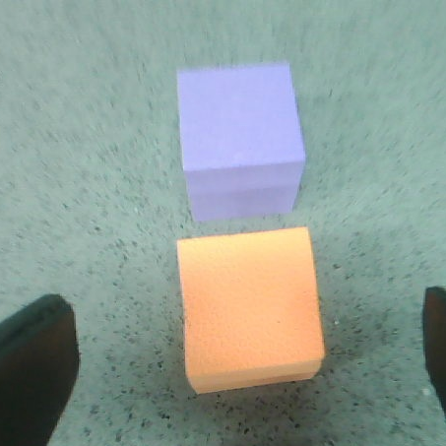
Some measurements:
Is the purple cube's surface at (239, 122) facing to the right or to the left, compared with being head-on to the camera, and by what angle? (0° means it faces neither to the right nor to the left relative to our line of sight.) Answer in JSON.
{"direction": "none", "degrees": 0}
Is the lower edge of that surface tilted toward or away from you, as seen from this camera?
toward
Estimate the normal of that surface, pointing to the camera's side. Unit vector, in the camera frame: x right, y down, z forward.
x=-0.04, y=-0.39, z=-0.92
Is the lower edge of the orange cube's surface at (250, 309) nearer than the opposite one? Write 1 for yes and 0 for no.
1
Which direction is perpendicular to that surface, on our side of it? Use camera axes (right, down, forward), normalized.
x=-0.04, y=-0.40, z=-0.92
